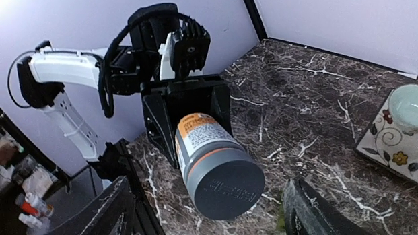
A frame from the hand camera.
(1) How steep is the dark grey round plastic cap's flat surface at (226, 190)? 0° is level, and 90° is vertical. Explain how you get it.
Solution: Normal (right, down, forward): x=0.27, y=0.33, z=-0.91
Up: x=-0.41, y=-0.66, z=-0.63
Result: 76 deg
